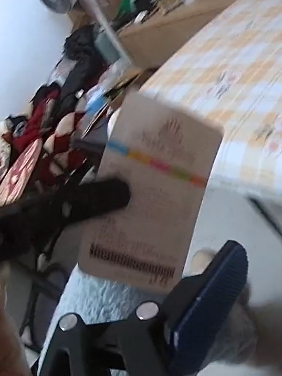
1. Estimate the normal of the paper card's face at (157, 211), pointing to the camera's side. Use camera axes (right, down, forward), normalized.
x=0.18, y=0.11, z=-0.98
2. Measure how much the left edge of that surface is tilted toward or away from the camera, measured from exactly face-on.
14 degrees toward
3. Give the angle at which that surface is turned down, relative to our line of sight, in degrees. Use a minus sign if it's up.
10
